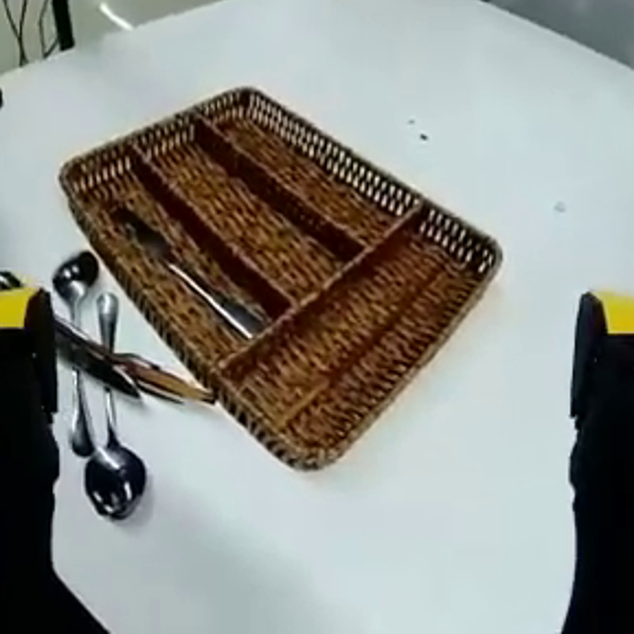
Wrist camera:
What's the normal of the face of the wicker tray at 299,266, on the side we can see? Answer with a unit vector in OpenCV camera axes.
(0.10, -0.47, -0.88)
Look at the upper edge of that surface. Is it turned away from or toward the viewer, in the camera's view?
Away from the viewer.
